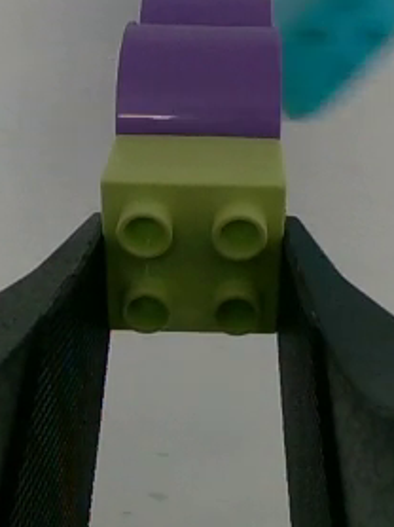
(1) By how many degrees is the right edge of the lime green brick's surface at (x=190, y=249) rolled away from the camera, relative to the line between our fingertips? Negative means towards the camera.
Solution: 4
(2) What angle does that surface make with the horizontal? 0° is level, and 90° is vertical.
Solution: 12 deg
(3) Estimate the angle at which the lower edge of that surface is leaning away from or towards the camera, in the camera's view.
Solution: away from the camera by 32 deg
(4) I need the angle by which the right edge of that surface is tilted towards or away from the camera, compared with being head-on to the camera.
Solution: away from the camera by 1 deg
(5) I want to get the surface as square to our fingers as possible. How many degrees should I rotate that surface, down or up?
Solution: turn it down by 27 deg
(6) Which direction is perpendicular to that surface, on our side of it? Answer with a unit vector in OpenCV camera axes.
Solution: x=0.02, y=0.55, z=-0.84
